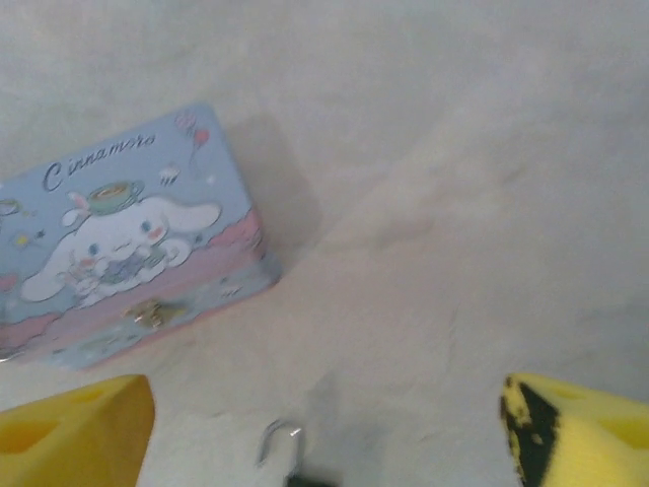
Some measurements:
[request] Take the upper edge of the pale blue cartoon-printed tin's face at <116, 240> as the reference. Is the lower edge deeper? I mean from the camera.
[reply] no
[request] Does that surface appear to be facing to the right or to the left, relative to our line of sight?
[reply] left
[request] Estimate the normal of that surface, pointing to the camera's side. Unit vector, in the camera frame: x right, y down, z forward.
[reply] x=-0.08, y=-0.39, z=-0.91
